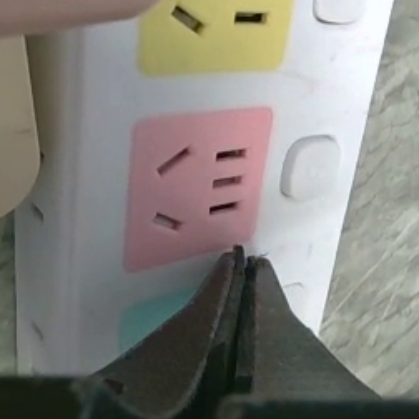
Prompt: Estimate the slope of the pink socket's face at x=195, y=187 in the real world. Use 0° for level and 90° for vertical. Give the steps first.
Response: Normal (right, down, forward): (0.58, 0.42, -0.70)
Up: (0.56, 0.43, -0.71)
Result: 1°

